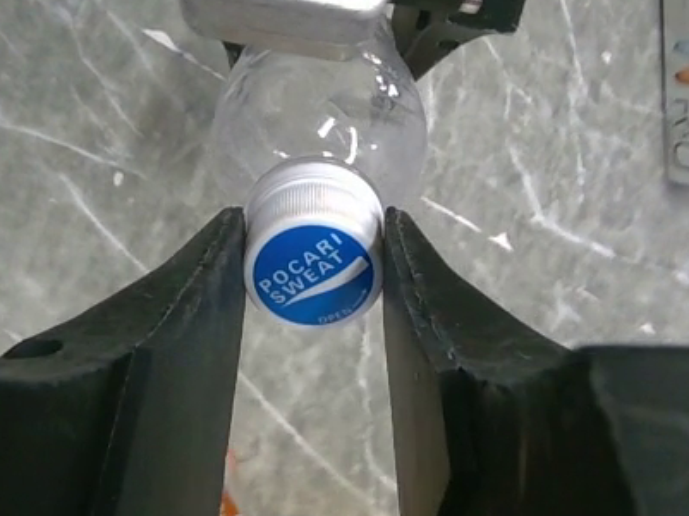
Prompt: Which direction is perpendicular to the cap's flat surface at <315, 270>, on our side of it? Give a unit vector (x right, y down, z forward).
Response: [0.06, 0.48, -0.87]

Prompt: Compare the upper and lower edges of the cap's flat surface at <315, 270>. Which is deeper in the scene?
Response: the lower edge

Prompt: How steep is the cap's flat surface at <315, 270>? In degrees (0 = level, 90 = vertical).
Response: 25 degrees

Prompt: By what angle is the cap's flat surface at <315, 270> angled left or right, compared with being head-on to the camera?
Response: 2 degrees right

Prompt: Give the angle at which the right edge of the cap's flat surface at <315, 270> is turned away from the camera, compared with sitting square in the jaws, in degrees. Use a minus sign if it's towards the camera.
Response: 4

